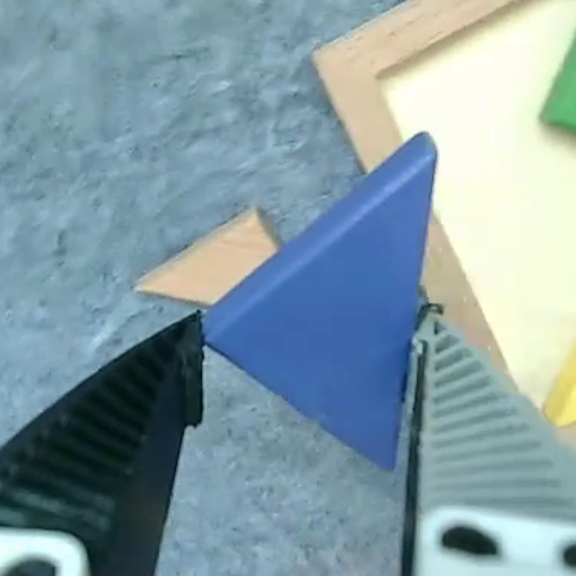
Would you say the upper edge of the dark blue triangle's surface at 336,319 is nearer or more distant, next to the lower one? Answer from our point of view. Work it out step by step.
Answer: Normal (right, down, forward): x=0.03, y=0.61, z=-0.79
Result: nearer
